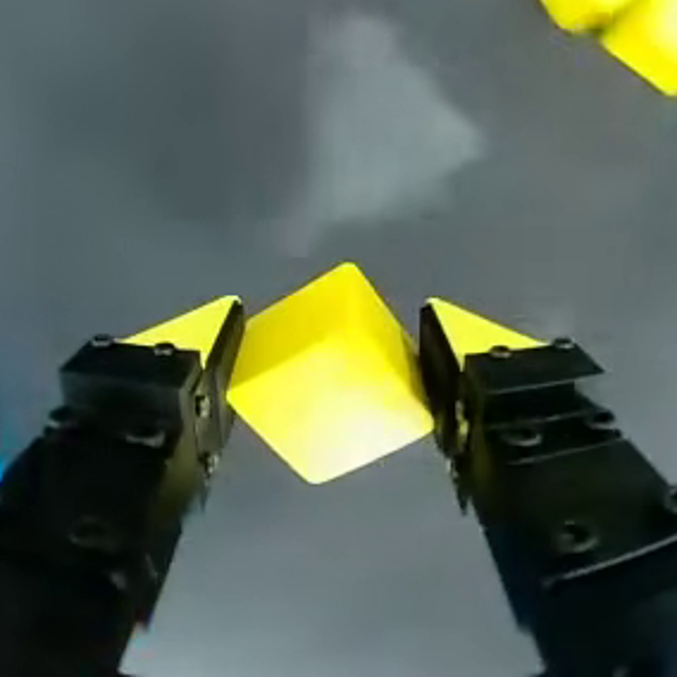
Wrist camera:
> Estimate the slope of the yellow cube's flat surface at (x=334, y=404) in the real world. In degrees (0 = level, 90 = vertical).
3°
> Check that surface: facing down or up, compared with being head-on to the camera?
down
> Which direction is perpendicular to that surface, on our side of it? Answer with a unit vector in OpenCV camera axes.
[-0.01, 0.46, -0.89]
